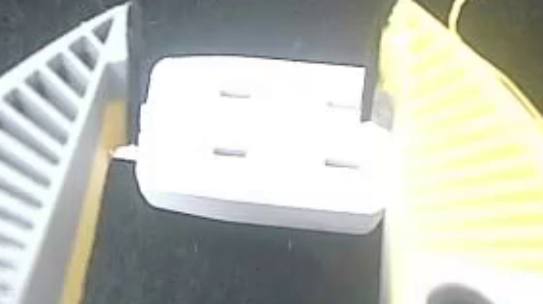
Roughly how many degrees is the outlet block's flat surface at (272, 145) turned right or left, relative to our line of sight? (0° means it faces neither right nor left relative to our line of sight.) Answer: Right by 3°
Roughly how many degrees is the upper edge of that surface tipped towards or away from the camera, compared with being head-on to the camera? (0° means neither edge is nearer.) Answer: Away by 18°
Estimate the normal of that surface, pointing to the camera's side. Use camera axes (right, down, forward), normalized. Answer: x=0.04, y=-0.30, z=-0.95
